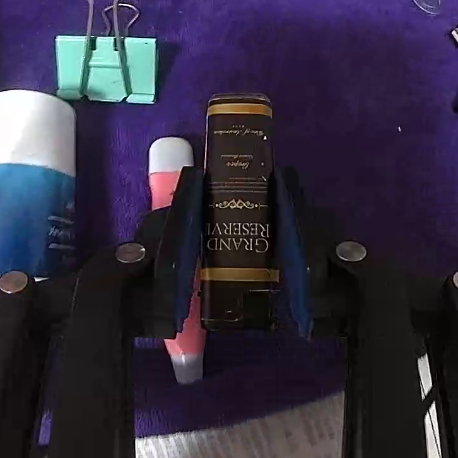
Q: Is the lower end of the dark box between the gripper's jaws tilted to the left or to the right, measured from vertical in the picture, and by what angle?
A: 1° right
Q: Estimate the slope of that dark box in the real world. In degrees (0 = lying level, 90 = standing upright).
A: 1°
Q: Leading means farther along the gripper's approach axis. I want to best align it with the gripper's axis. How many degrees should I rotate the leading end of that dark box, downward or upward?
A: Turn it 43° down
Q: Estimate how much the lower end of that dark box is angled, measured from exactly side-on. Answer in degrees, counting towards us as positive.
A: 13
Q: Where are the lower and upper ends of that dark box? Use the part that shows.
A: 239,333 and 237,94
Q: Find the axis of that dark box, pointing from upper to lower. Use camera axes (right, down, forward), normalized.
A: [0.00, 0.99, -0.17]
